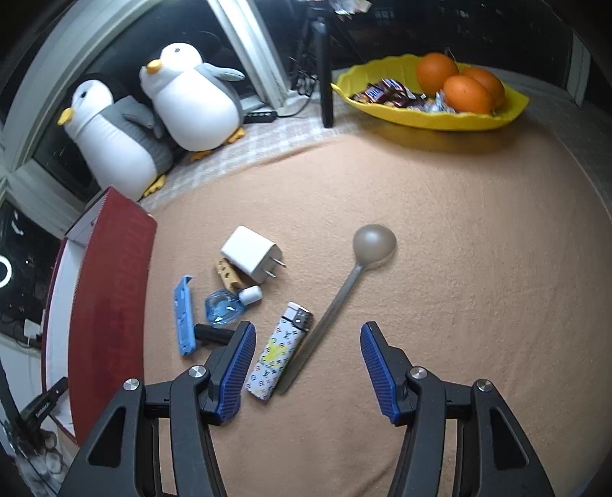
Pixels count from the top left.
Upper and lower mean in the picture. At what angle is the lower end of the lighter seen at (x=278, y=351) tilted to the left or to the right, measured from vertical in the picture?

left by 29°

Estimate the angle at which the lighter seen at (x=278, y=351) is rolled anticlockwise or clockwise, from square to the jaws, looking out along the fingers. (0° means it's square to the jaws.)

clockwise by 31°

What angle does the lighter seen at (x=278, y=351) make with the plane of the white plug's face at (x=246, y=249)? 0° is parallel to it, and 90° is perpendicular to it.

0°

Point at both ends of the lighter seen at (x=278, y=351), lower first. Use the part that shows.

(x=253, y=395) and (x=302, y=307)

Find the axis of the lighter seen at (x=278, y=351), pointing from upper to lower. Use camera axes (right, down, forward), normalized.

x=-0.47, y=0.83, z=-0.30

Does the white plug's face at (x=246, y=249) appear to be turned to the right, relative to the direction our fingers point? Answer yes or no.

no

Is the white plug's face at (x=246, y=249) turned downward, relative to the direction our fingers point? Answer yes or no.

no

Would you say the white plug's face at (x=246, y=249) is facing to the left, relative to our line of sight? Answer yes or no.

yes

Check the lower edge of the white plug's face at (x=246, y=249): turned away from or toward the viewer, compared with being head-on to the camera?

toward

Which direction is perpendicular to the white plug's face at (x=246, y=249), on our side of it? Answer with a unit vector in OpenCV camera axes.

x=-0.29, y=-0.46, z=-0.84

